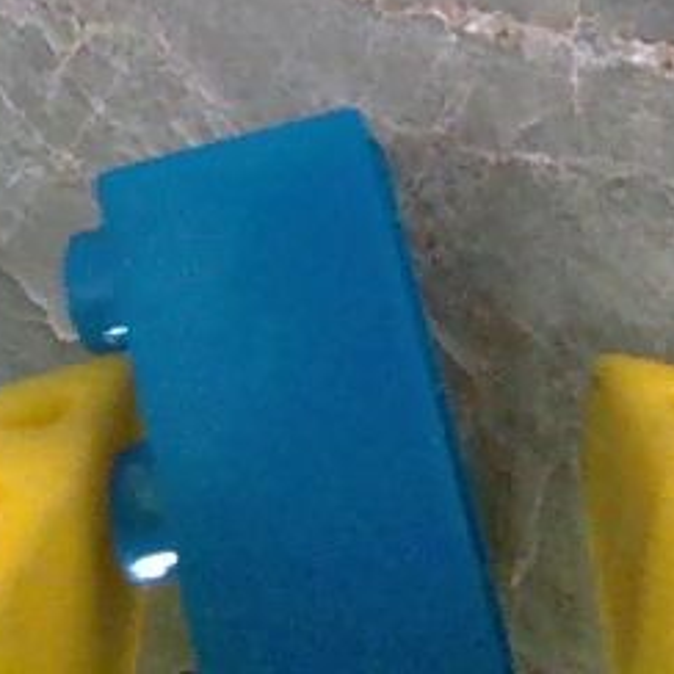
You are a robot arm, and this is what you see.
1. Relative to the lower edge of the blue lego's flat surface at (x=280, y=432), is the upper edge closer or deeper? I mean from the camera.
closer
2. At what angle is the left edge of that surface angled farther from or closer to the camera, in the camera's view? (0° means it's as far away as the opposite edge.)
7° farther
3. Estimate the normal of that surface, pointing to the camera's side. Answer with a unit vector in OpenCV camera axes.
(-0.08, 0.07, -0.99)
